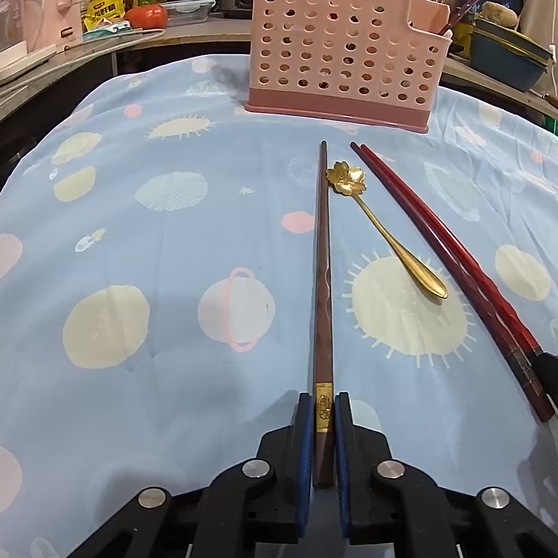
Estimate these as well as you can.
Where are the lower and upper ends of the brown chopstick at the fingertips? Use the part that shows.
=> 323,488 and 322,141
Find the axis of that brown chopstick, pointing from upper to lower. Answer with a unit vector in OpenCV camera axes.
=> x=-0.08, y=0.74, z=-0.67
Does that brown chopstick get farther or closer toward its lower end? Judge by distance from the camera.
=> closer
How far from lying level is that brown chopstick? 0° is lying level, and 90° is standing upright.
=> 1 degree
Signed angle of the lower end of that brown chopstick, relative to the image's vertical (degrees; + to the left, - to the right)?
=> 0
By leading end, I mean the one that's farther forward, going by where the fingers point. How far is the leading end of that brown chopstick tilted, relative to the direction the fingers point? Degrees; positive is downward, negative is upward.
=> -39
